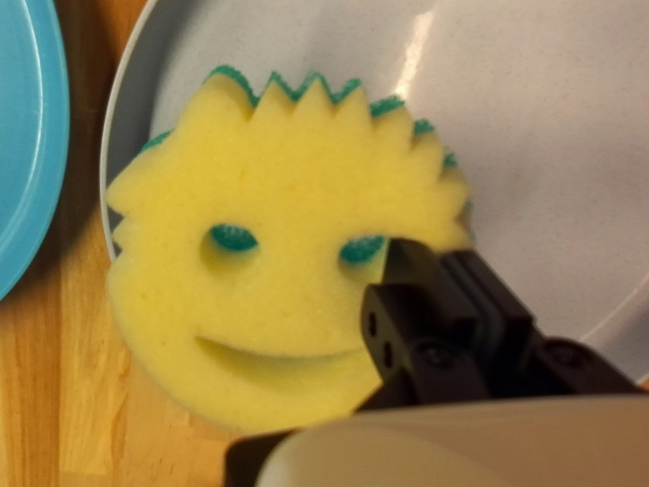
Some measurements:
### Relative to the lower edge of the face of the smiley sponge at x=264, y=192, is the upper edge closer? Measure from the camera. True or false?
true

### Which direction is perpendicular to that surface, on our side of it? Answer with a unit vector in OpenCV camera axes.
[0.17, 0.34, -0.93]

